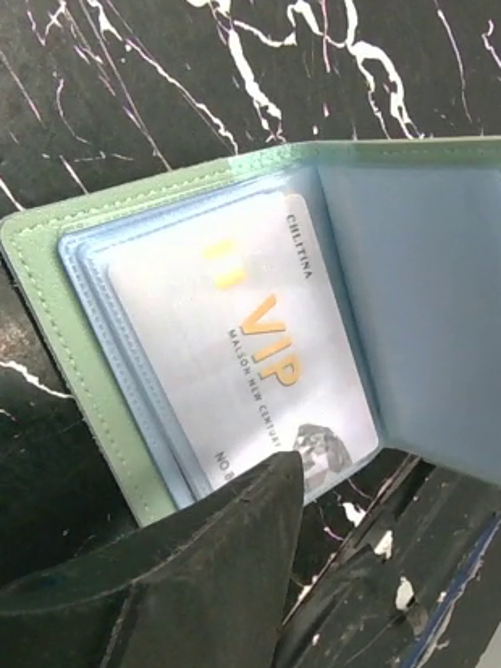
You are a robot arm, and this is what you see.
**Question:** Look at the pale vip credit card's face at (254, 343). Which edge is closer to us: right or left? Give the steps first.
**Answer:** Normal (right, down, forward): x=0.54, y=0.10, z=-0.84
Result: left

